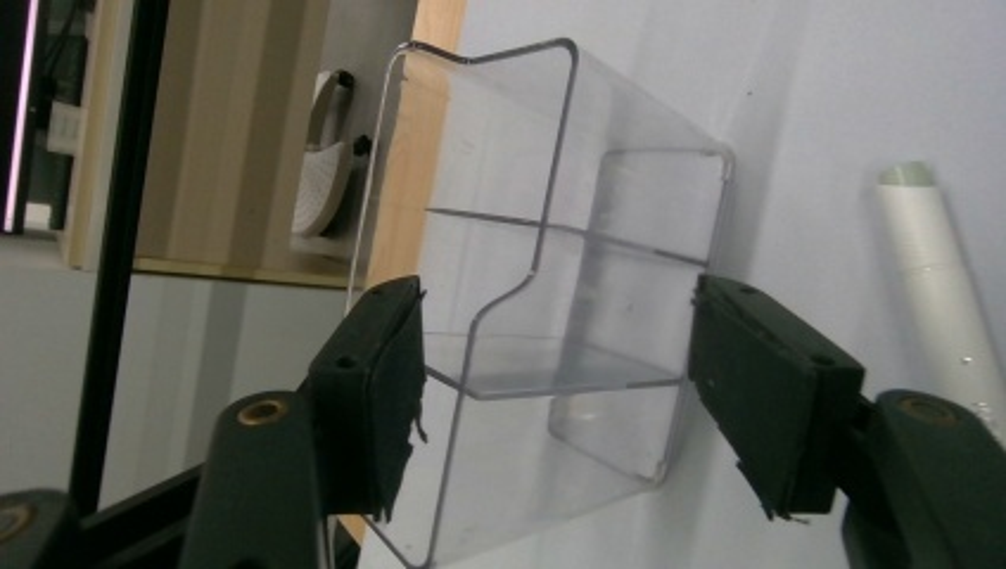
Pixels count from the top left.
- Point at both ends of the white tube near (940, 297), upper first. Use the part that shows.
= (900, 165) and (984, 442)
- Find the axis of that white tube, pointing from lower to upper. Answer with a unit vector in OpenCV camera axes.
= [-0.22, -0.97, 0.08]
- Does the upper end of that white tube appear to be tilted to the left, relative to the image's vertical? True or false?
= true
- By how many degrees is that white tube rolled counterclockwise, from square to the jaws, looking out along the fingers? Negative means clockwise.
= 14
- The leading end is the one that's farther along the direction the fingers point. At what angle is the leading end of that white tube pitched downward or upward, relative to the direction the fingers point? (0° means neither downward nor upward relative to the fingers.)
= up by 67°
